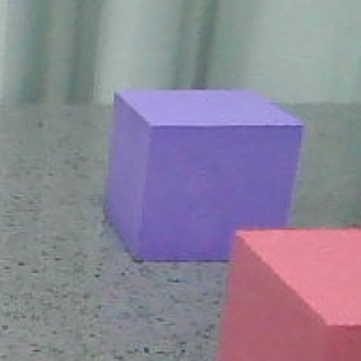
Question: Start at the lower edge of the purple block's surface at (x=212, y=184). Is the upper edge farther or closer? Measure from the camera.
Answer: closer

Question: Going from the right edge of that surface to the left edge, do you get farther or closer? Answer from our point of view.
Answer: closer

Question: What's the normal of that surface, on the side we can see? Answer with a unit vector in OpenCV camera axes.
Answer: x=0.26, y=0.34, z=-0.90

